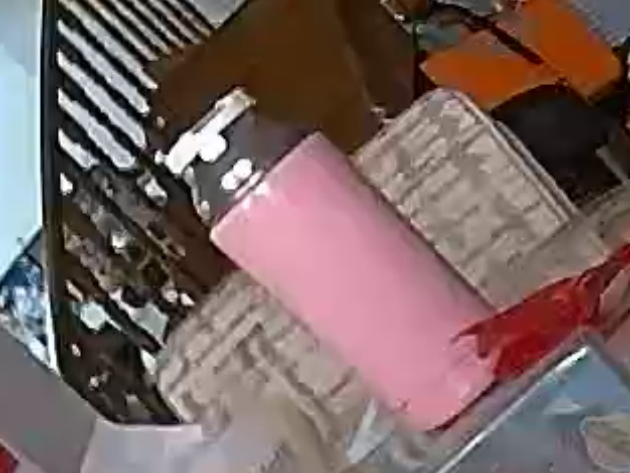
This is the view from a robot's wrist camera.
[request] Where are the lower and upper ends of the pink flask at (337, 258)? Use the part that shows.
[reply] (466, 408) and (208, 112)
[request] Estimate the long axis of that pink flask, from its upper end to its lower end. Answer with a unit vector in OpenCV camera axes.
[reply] x=0.65, y=0.76, z=-0.02
